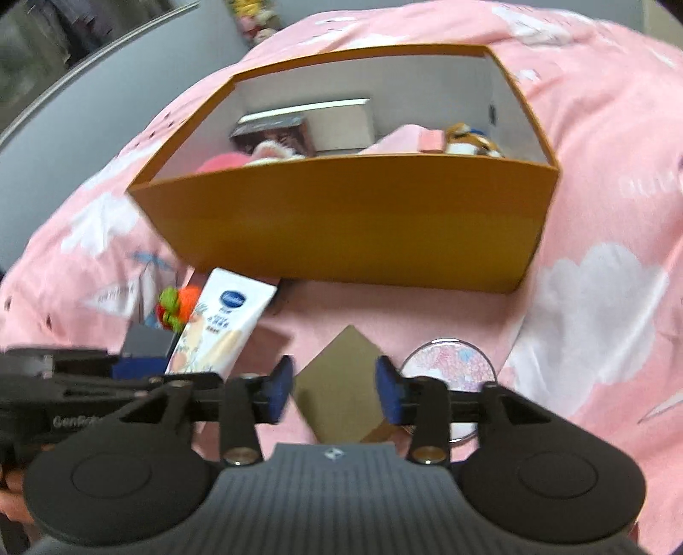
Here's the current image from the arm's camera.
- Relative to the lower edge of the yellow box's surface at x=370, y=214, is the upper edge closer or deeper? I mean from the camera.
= Closer.
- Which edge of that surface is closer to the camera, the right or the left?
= Right.
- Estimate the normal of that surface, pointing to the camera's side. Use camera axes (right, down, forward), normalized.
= [-0.21, 0.83, -0.52]
